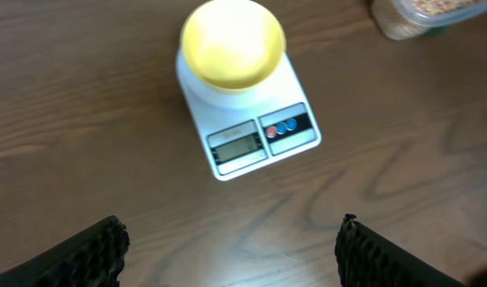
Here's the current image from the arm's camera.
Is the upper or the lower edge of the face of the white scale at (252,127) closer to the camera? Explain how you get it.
Normal (right, down, forward): (0.12, -0.12, -0.98)
Result: the lower edge

